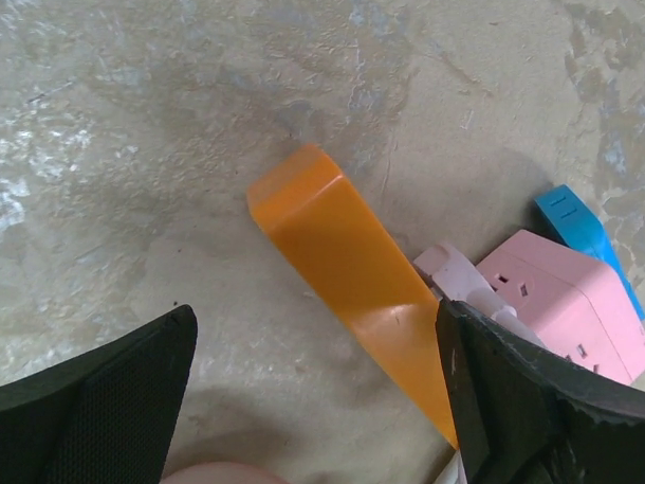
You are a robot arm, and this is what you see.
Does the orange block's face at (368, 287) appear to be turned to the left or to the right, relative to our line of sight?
Right

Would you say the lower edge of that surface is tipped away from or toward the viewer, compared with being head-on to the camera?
Away

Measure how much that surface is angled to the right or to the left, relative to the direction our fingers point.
12° right

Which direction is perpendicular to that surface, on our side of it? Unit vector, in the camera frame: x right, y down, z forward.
[0.14, 0.31, -0.94]

